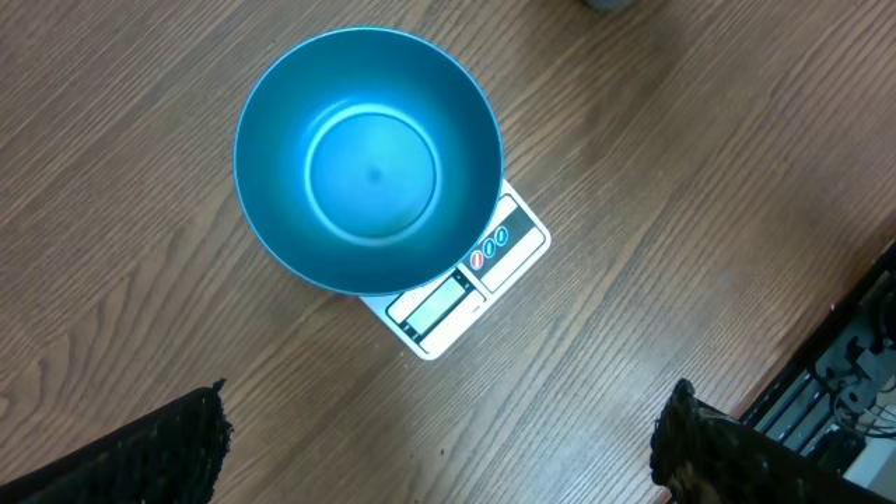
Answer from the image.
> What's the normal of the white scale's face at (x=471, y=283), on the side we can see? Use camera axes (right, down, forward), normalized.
[0.20, 0.11, -0.97]
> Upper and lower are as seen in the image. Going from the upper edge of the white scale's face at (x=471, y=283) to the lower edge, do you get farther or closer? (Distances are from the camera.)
farther
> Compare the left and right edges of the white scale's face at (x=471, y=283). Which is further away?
right
